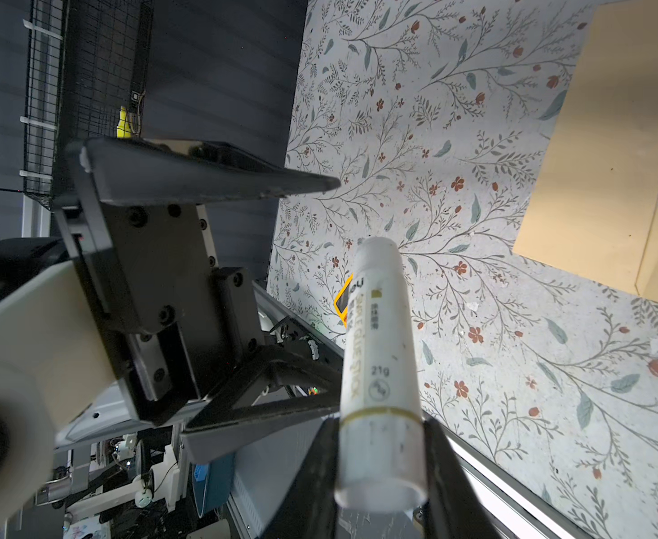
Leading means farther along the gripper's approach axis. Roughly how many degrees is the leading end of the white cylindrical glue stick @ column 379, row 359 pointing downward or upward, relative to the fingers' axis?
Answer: upward by 12 degrees
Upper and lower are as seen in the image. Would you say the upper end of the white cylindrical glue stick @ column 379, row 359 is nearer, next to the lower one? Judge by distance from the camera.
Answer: nope
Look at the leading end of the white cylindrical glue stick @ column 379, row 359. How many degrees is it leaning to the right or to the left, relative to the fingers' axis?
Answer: to the left by 2 degrees
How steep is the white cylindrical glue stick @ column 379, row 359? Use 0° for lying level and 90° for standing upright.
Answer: 30 degrees
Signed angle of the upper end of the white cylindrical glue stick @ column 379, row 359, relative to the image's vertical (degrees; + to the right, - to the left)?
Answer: -2
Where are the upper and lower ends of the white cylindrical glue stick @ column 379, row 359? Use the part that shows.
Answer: column 375, row 237 and column 383, row 512
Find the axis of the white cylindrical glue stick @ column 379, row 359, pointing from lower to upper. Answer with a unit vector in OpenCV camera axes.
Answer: x=0.10, y=-0.64, z=0.76
